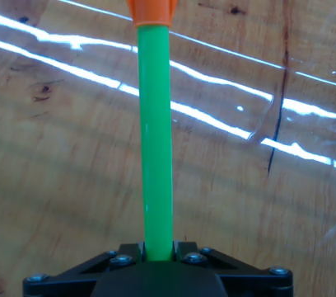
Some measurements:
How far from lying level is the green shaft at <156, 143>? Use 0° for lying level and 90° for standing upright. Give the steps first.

Ends: upper <151, 25>; lower <161, 260>
Axis, lower to upper (right, down, forward): [-0.04, -0.99, -0.09]
Up: [0.09, -0.39, -0.92]
Result: 28°

